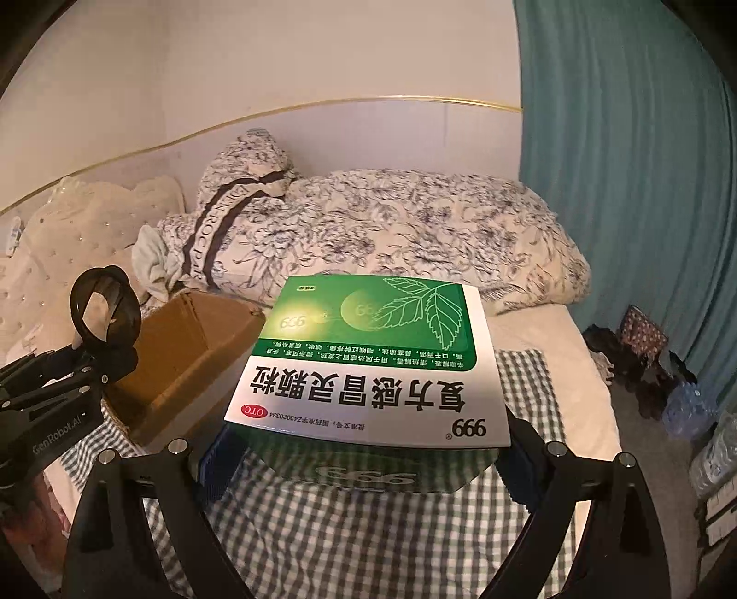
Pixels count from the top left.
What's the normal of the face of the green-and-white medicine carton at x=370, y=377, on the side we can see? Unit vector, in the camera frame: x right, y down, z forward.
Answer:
[0.00, -0.73, -0.68]
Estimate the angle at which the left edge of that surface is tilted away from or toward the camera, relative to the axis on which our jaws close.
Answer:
0°
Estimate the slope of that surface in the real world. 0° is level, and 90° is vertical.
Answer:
11°
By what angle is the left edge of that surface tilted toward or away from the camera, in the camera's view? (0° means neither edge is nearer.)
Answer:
0°
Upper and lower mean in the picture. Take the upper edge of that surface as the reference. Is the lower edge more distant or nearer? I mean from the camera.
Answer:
Nearer
